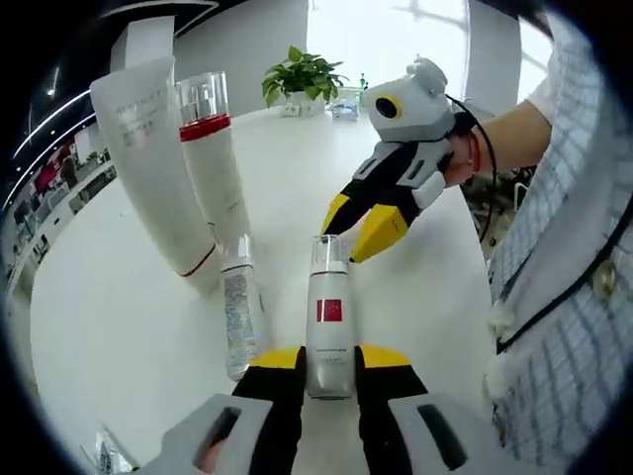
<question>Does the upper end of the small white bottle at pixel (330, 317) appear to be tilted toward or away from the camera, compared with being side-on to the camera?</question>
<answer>Away from the camera.</answer>
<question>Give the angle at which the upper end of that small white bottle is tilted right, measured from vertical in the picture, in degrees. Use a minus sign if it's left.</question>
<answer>-1</answer>
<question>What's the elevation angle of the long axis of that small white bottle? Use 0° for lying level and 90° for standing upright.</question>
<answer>1 degree.</answer>
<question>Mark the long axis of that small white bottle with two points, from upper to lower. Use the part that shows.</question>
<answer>(328, 235) and (331, 398)</answer>
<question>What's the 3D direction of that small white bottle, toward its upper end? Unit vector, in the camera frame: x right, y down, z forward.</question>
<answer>(0.03, -0.65, 0.76)</answer>
